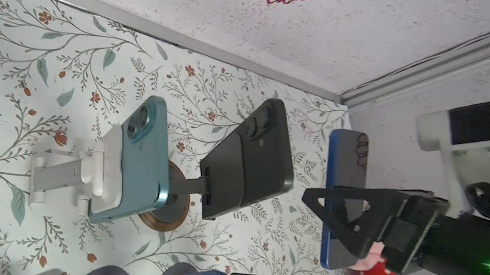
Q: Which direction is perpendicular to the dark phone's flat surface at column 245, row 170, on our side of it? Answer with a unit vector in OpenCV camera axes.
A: (-0.88, -0.08, -0.47)
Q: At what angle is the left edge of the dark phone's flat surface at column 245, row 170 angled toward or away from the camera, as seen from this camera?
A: 61° away
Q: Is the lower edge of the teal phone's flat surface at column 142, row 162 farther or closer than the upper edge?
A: closer
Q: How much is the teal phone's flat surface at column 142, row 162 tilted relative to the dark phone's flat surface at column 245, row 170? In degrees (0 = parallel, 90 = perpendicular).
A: 18°
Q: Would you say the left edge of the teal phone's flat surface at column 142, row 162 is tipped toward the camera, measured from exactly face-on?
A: nope
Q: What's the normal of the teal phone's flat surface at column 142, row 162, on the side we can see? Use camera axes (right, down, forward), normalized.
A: (-0.69, -0.16, -0.71)
